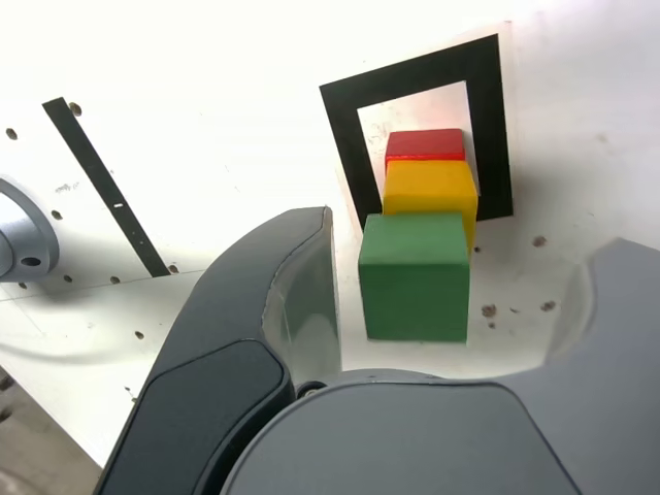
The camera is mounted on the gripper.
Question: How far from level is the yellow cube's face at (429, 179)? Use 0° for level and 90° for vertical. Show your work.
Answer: Normal (right, down, forward): (-0.11, -0.81, -0.57)
Up: (-0.18, 0.54, -0.83)
Result: 87°.

